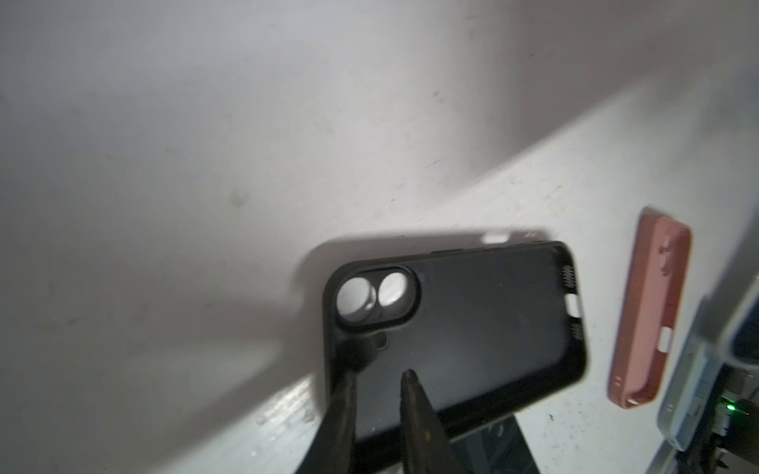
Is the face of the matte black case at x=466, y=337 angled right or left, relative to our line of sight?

right

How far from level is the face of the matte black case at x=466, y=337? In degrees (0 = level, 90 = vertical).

4 degrees

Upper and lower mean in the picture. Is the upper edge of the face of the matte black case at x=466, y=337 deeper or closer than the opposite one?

closer

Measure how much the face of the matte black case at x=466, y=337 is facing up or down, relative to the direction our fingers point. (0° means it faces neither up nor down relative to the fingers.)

22 degrees up

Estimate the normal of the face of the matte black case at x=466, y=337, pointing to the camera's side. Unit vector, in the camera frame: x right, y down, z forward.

(0.41, 0.09, -0.91)

